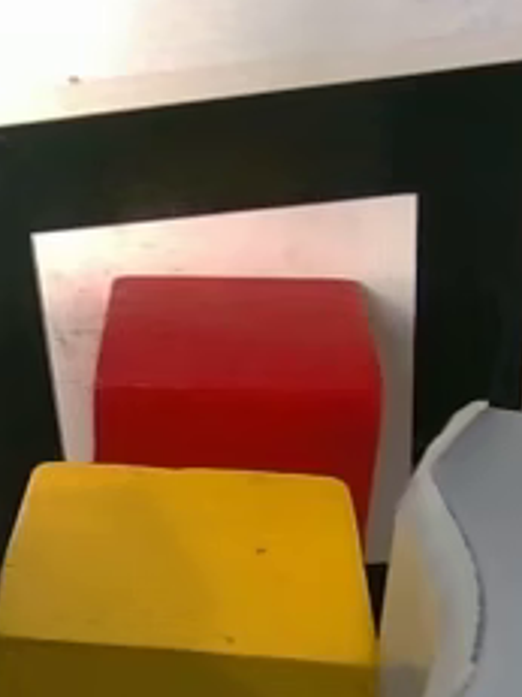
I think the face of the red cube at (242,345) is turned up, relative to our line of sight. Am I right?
yes
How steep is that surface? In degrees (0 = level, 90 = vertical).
89°
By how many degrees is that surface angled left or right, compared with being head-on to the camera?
right by 6°
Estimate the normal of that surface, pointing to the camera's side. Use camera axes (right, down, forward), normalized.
x=0.05, y=-0.90, z=-0.43
